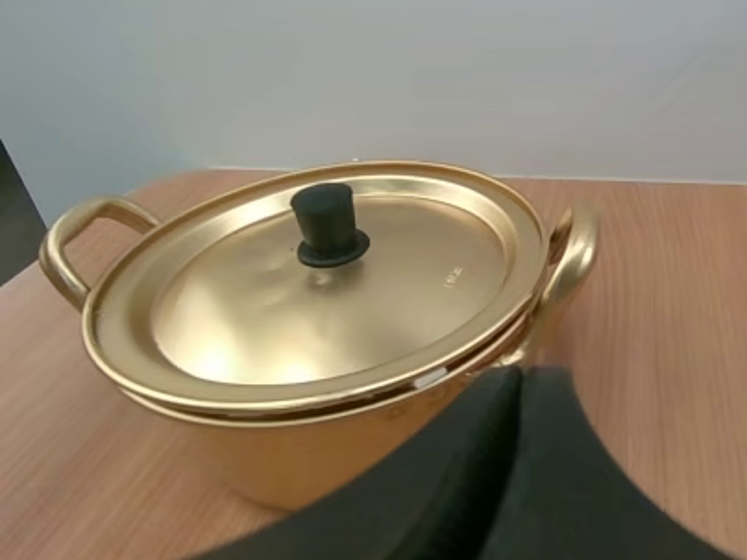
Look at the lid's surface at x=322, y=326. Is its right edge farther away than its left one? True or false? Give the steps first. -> Normal (right, down, forward): [-0.17, -0.78, -0.60]
Result: false
